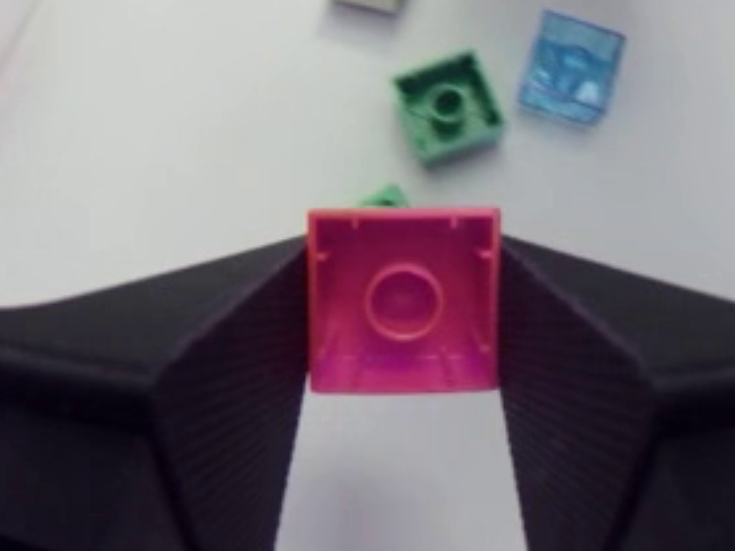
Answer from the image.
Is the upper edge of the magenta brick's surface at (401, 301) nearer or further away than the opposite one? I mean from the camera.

Nearer.

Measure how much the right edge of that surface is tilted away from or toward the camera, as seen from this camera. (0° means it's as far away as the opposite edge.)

Toward the camera by 1 deg.

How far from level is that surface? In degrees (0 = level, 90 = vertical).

11 deg.

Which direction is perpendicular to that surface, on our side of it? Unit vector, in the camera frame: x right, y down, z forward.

[-0.07, 0.15, -0.99]

